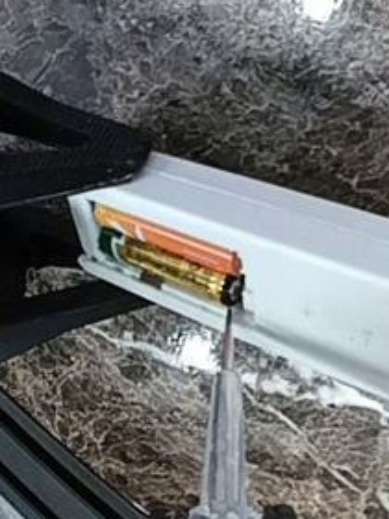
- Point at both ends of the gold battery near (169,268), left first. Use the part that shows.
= (98,237) and (241,298)
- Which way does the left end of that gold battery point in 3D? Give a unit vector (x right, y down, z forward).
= x=-0.79, y=-0.32, z=0.52
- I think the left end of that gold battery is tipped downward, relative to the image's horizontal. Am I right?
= nope
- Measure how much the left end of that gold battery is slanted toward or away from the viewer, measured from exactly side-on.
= 33 degrees away
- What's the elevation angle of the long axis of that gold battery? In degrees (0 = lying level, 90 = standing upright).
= 1 degree
